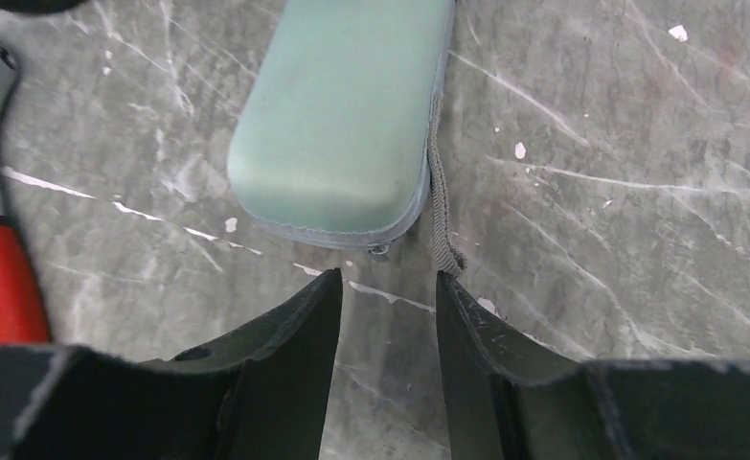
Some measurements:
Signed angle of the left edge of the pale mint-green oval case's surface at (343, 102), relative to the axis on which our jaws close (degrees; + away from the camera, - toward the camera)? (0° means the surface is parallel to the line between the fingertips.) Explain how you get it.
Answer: Normal (right, down, forward): [-0.07, -0.32, -0.94]
Line between the fingertips: [1.00, 0.01, -0.07]
Result: 0
